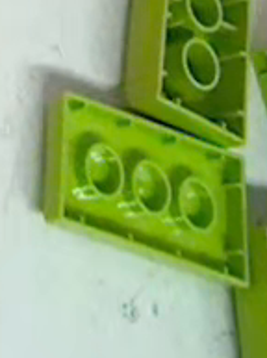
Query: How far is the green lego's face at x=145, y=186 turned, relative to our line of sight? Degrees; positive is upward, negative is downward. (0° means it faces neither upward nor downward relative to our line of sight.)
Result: 6
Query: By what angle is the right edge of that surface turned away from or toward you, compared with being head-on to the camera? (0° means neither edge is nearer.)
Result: 34 degrees away from me
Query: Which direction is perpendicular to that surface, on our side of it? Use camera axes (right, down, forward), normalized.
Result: [0.55, -0.09, -0.83]
